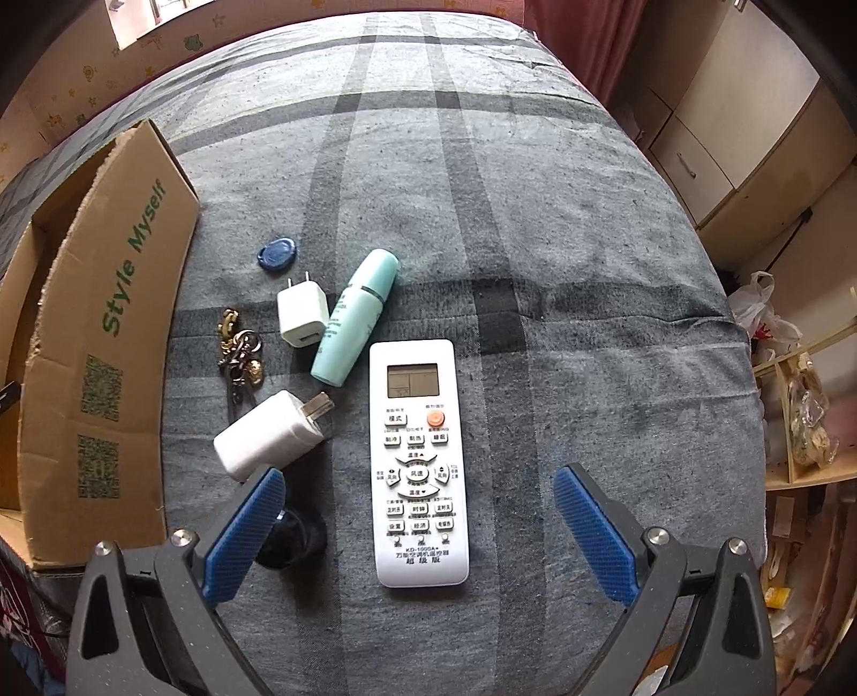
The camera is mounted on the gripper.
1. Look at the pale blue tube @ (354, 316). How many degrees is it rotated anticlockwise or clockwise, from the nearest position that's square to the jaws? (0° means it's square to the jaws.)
21 degrees clockwise
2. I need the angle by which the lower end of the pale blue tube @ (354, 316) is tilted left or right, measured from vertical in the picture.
24 degrees left
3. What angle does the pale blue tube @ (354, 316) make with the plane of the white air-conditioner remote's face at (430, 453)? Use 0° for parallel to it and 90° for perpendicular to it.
5 degrees
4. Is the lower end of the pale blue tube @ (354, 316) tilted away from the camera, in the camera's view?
no
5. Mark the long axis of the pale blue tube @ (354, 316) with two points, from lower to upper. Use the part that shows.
(326, 383) and (384, 250)
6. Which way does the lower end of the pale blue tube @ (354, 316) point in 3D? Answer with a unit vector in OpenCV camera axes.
x=-0.31, y=0.89, z=-0.33
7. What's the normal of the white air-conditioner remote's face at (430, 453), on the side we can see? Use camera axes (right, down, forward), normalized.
x=0.02, y=-0.42, z=-0.91
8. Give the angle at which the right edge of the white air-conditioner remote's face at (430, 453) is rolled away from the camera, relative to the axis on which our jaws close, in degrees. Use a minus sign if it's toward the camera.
0
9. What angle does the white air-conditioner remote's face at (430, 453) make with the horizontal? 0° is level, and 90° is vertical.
3 degrees
